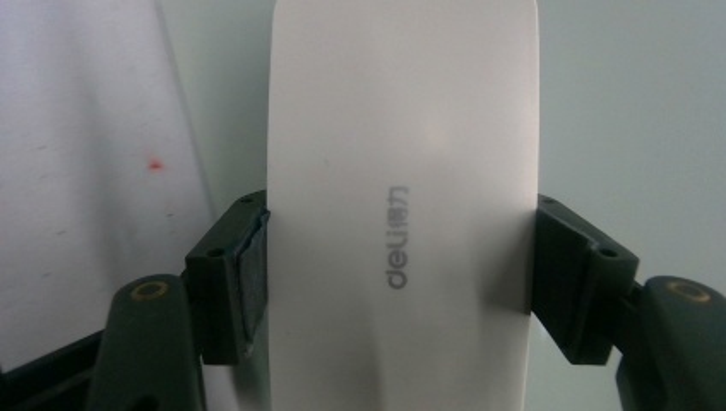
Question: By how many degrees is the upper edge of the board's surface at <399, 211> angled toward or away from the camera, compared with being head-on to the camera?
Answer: 3 deg toward the camera

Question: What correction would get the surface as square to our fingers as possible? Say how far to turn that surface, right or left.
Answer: turn it 2 deg right

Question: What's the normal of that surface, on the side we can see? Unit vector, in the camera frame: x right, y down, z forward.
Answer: x=-0.02, y=0.03, z=-1.00

